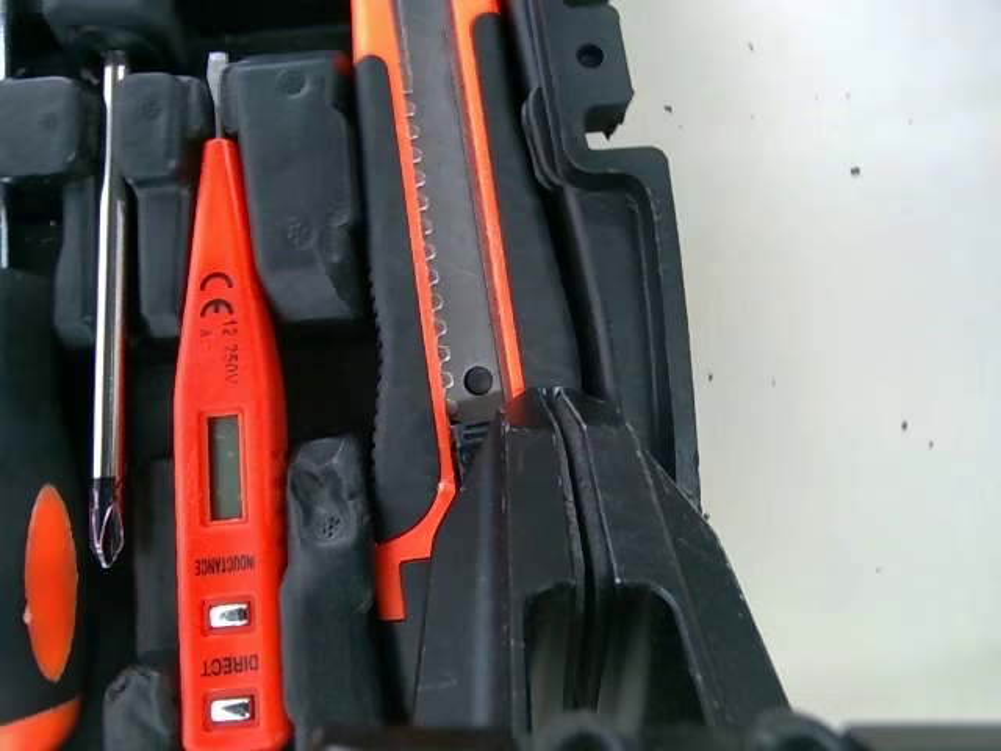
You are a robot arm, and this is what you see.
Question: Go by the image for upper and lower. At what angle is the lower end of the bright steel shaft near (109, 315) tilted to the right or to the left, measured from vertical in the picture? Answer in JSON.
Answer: {"direction": "left", "degrees": 1}

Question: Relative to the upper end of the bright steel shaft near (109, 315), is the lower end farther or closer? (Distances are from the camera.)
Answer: closer

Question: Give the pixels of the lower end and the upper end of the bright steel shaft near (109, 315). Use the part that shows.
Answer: (107, 566) and (113, 50)

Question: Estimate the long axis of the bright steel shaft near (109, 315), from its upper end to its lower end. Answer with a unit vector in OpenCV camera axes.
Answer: [0.06, 0.99, -0.11]

